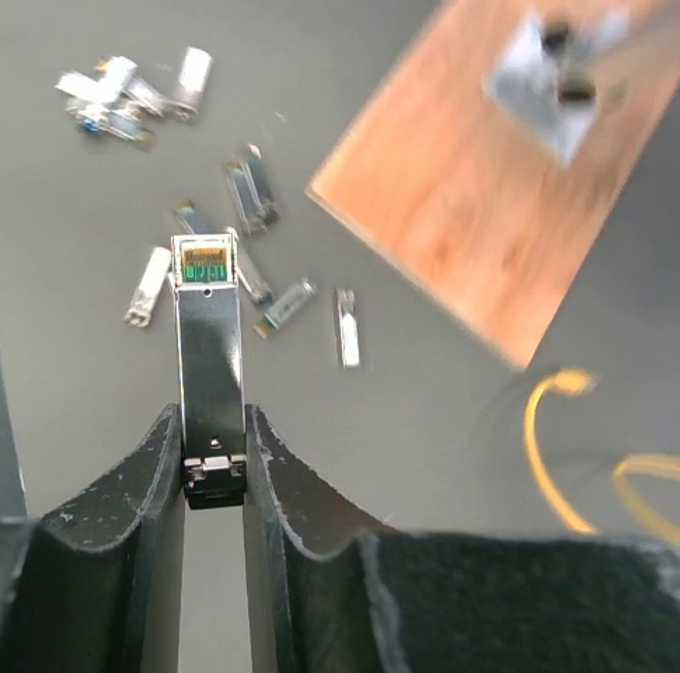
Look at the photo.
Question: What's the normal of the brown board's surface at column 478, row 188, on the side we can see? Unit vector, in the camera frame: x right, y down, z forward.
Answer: (0.43, -0.13, -0.90)

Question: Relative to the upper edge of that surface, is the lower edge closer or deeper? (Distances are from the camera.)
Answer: closer

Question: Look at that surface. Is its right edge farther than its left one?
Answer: yes

